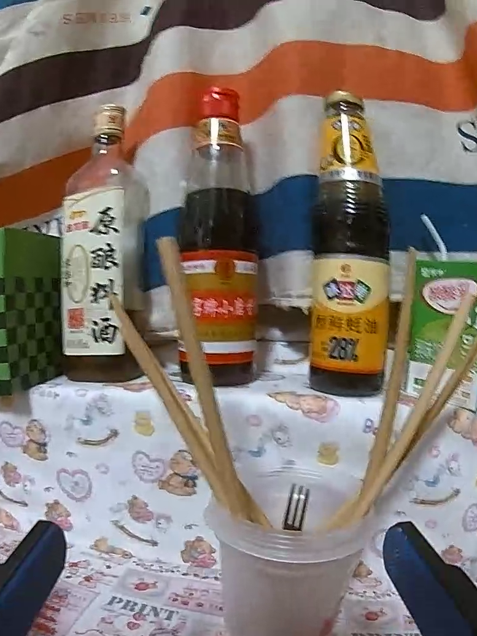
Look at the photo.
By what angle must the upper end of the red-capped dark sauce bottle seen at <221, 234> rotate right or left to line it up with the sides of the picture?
turn it right by 3°
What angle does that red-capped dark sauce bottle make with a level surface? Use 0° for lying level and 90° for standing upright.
85°
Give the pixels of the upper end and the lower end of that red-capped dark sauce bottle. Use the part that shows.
<214, 87> and <228, 385>
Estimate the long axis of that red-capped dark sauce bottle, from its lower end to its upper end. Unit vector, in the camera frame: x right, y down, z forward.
x=-0.04, y=-1.00, z=0.06
